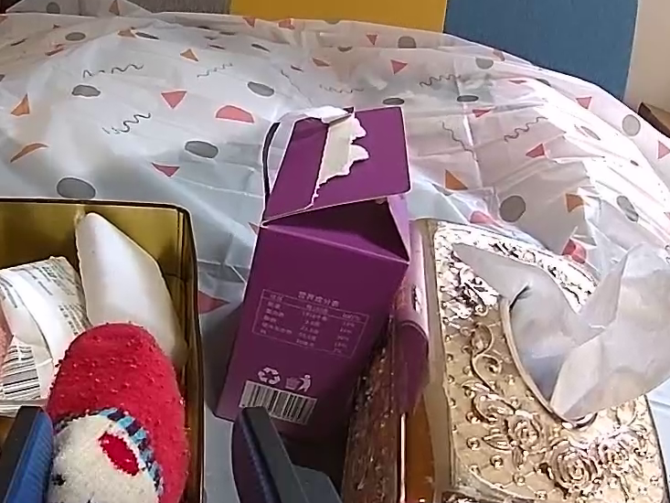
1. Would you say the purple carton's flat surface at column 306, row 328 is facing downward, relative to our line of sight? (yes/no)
yes
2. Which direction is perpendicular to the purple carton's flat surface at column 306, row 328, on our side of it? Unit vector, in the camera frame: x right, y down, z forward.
(-0.03, 0.54, -0.84)
